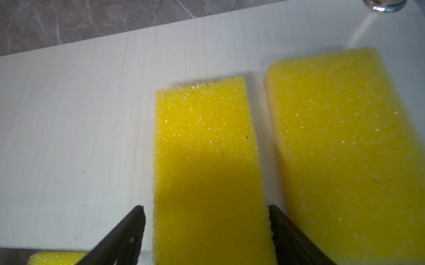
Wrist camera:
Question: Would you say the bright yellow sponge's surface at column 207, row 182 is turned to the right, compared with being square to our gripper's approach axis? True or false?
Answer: false

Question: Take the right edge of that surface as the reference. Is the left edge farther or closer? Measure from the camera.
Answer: farther

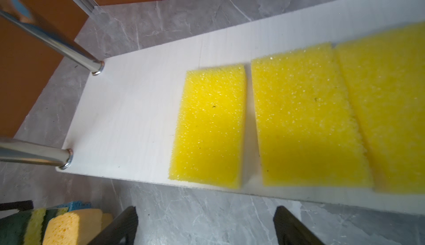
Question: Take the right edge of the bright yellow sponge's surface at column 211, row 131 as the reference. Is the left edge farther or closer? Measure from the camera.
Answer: farther

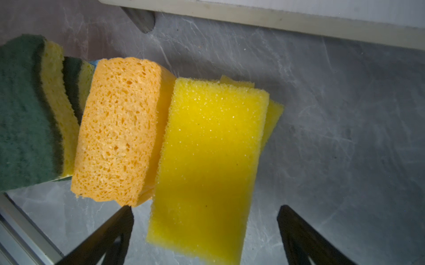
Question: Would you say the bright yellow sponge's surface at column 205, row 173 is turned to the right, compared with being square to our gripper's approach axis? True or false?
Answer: false

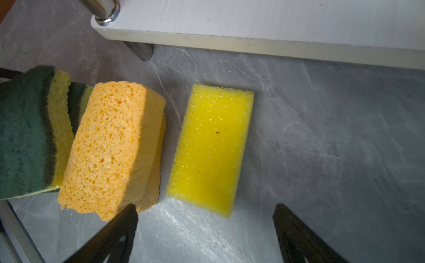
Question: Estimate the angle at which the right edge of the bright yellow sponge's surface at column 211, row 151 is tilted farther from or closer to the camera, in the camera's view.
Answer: closer by 12 degrees

